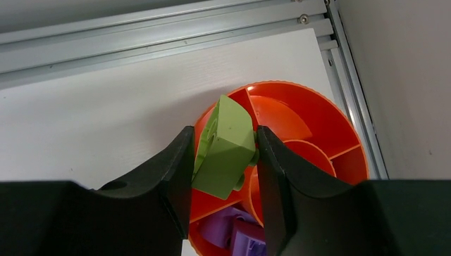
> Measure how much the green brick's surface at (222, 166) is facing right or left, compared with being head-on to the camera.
1 deg left.
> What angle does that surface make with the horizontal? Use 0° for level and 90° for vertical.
32 deg.
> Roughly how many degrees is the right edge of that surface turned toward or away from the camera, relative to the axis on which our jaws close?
0 deg.
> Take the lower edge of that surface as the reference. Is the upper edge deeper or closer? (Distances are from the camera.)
Closer.
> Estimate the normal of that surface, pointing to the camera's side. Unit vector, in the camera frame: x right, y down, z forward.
(0.00, 0.48, -0.88)
